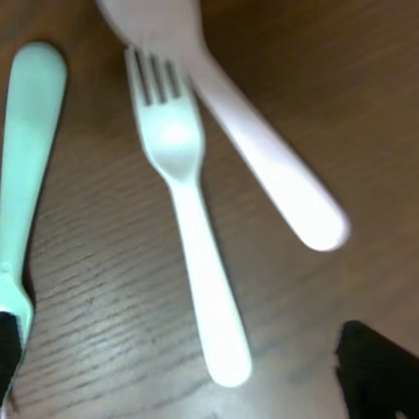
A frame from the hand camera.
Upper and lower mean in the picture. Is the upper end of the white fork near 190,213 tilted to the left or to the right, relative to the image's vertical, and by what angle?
Left by 14°

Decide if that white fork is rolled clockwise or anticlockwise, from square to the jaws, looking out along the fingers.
Anticlockwise

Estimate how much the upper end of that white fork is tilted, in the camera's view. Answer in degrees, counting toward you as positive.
15

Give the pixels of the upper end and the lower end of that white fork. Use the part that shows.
148,44 and 234,386

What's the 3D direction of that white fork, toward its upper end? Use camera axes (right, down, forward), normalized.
x=-0.23, y=-0.95, z=-0.22

